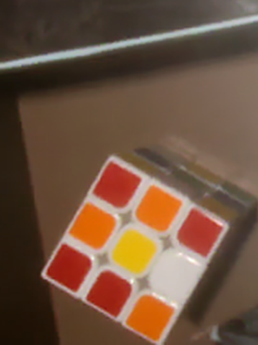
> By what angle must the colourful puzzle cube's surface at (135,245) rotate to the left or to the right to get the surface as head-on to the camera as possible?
Turn it right by 19 deg
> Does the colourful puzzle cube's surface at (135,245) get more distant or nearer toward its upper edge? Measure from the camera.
Nearer
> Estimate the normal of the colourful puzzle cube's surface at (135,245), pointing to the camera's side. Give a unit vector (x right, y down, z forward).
x=-0.33, y=0.11, z=-0.94
